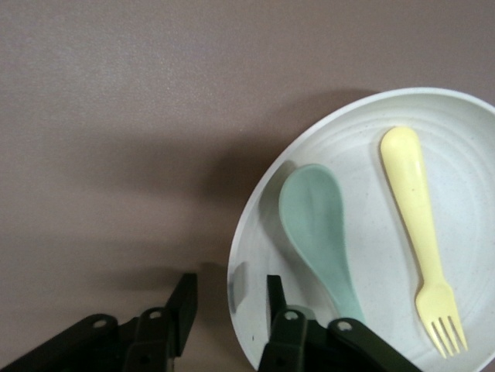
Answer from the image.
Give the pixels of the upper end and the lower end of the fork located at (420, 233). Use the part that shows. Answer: (395, 127) and (450, 358)
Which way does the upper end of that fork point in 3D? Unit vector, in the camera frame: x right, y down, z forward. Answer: x=-0.35, y=-0.91, z=-0.22
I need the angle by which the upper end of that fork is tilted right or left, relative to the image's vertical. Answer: Left by 13 degrees
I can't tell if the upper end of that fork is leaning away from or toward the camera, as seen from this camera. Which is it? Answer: Toward the camera
